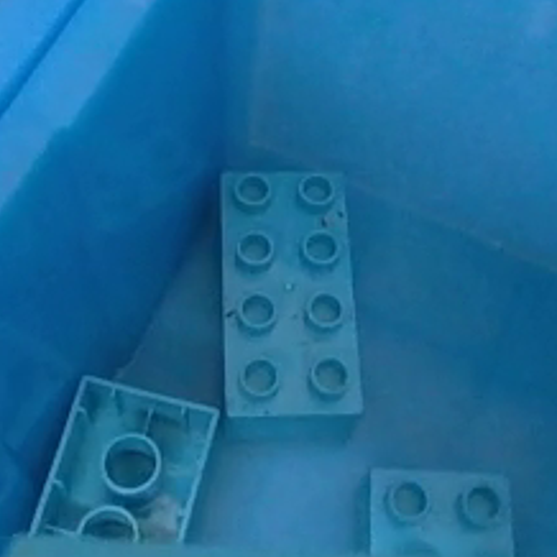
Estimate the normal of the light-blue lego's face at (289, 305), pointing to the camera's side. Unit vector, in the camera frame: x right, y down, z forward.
x=0.08, y=-0.42, z=-0.90
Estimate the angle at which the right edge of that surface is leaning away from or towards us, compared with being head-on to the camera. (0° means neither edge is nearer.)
6° away
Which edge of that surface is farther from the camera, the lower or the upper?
upper
